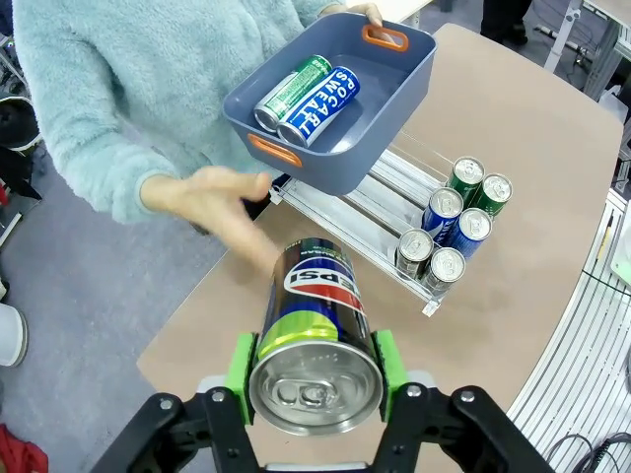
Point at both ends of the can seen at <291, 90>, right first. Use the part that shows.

<326, 59> and <257, 122>

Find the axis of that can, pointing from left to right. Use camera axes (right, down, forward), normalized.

x=0.61, y=-0.76, z=0.23

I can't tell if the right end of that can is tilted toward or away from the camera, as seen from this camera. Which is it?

Away from the camera.

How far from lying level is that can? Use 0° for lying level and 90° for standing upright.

1°.

